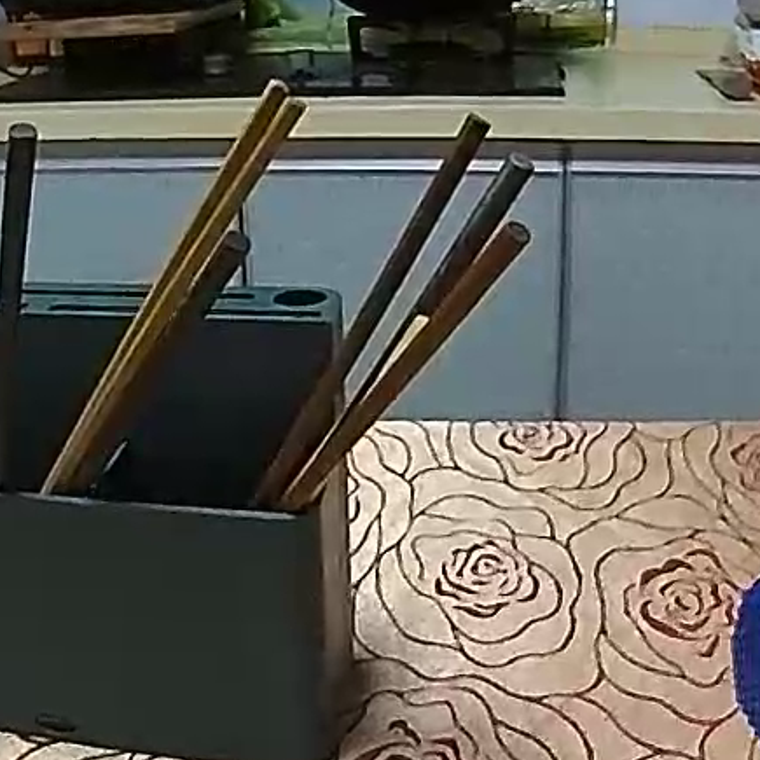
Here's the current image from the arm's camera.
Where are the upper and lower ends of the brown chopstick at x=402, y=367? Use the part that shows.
x=520, y=223 and x=282, y=509
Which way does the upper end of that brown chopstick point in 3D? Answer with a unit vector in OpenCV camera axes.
[0.48, -0.59, -0.65]
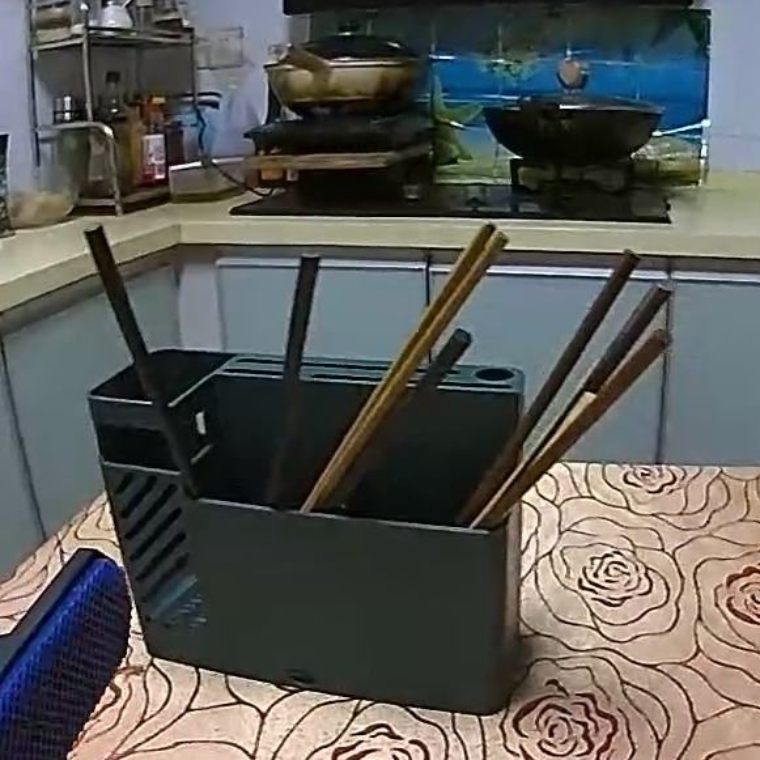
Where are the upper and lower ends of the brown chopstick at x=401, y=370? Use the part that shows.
x=498, y=228 and x=305, y=512
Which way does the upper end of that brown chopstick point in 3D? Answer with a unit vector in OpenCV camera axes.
[0.52, -0.77, -0.37]
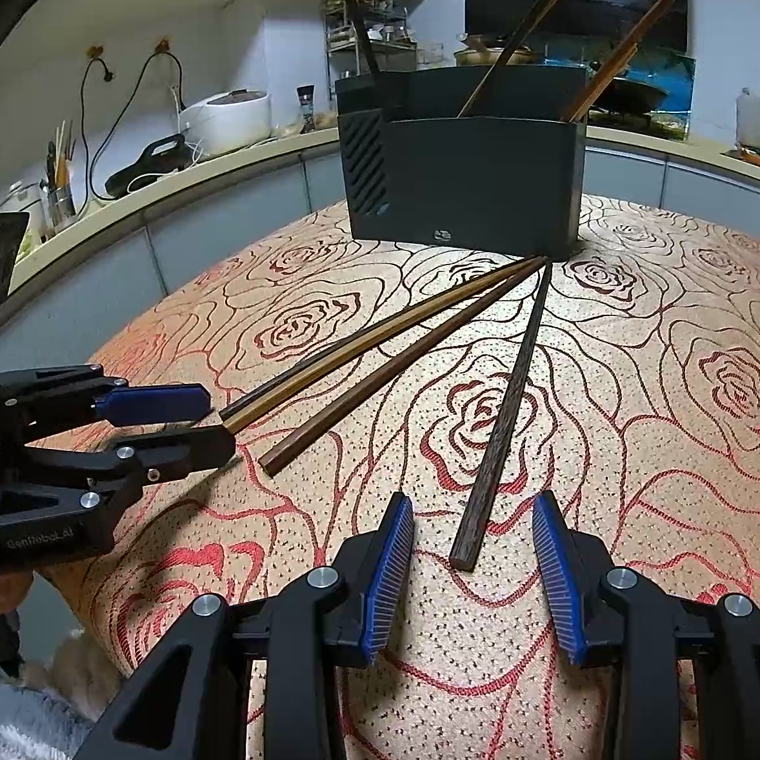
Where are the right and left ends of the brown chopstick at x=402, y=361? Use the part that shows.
x=547, y=260 and x=264, y=470
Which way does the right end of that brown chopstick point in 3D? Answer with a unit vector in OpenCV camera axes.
[0.69, -0.52, 0.50]
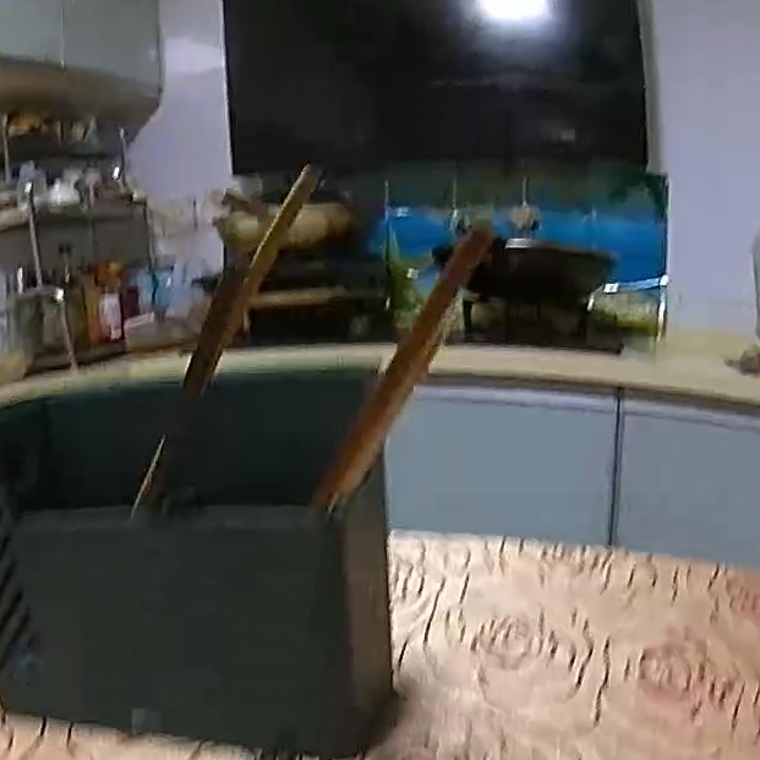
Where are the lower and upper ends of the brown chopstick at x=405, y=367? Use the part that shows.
x=326, y=514 and x=487, y=225
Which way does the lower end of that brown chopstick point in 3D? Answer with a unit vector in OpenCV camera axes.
[-0.37, 0.73, 0.58]
